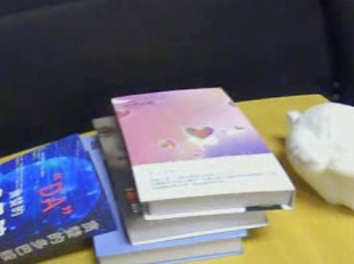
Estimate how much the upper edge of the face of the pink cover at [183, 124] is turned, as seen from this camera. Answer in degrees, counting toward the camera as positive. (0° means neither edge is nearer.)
-58
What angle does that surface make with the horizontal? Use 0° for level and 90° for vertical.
1°
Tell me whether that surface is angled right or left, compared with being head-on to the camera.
left
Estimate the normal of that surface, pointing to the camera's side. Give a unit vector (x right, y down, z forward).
x=-0.11, y=-0.83, z=-0.54
